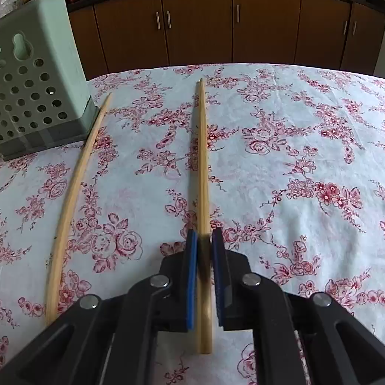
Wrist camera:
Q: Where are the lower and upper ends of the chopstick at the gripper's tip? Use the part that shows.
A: column 204, row 353 and column 202, row 78
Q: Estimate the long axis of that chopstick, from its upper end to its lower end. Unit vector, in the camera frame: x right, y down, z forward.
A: [-0.02, 0.80, -0.60]
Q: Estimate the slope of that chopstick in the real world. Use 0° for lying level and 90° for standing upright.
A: 0°
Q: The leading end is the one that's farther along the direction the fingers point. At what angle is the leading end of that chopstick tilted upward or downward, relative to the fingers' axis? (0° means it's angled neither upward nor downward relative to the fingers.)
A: 36° upward
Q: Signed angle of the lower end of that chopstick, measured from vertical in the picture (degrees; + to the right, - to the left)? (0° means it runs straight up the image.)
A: 1
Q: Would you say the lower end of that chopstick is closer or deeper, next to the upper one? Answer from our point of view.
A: Closer
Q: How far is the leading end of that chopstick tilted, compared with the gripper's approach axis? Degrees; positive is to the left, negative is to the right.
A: 1
